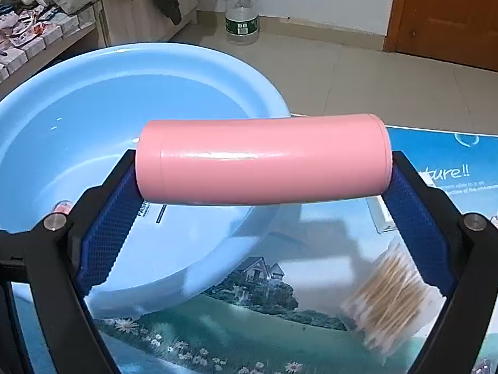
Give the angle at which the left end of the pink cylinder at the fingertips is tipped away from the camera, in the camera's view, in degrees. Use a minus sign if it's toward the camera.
0
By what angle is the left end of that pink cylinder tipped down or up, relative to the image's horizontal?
1° down
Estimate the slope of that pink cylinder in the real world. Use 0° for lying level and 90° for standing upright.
2°
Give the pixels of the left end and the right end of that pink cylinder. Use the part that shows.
(135, 161) and (391, 155)
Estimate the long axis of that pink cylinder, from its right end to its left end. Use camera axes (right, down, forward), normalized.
[-1.00, 0.02, 0.04]
